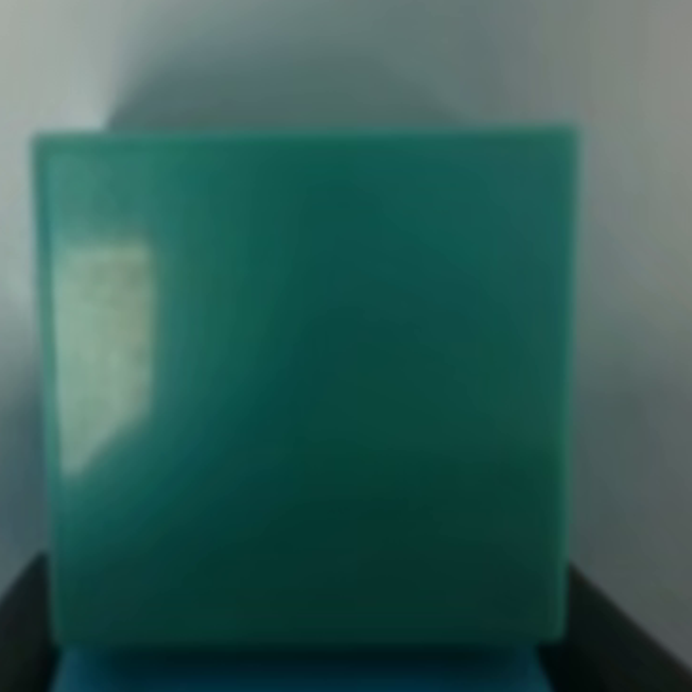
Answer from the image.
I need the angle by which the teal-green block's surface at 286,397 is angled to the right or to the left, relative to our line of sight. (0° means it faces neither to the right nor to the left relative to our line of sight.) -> 2 degrees to the right
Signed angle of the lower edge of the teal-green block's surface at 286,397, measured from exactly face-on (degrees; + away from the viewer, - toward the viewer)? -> 16
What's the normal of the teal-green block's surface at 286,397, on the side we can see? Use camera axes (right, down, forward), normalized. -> [0.08, 0.23, -0.97]
